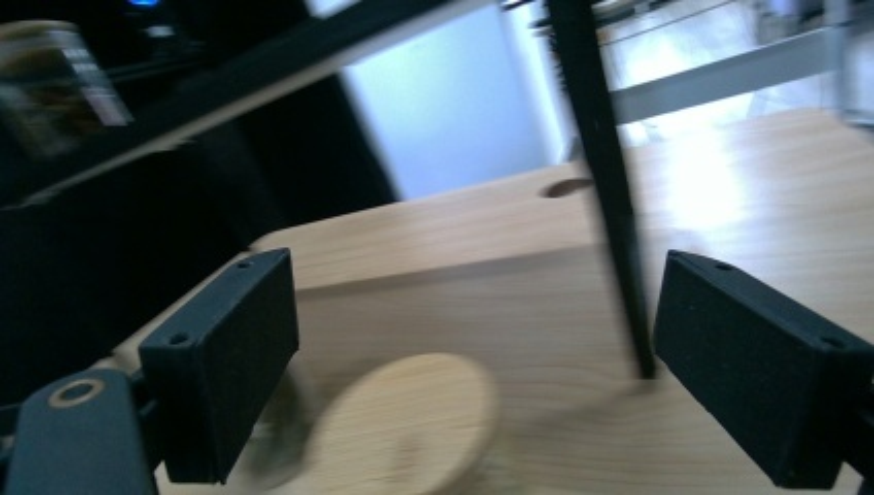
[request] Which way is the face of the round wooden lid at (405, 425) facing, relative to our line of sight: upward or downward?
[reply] upward
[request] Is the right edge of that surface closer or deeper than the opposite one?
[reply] closer
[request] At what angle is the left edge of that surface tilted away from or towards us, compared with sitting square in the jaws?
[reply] away from us by 21°
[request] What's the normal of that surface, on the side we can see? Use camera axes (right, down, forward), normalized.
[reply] (-0.35, -0.85, -0.40)
